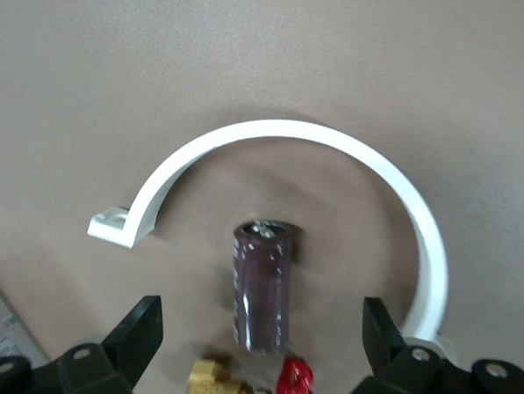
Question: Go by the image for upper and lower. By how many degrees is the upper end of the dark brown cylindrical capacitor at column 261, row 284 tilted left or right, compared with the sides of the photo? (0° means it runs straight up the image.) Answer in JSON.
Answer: {"direction": "right", "degrees": 1}

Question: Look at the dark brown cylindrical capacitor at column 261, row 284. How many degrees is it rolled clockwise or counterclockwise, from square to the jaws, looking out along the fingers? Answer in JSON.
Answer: {"direction": "clockwise", "degrees": 3}

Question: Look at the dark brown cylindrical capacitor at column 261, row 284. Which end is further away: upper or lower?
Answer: the lower end

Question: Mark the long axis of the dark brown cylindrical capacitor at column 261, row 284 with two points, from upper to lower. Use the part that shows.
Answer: column 262, row 221 and column 260, row 353

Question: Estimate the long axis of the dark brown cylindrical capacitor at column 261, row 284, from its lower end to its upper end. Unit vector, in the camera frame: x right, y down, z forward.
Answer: x=0.02, y=-0.99, z=-0.17

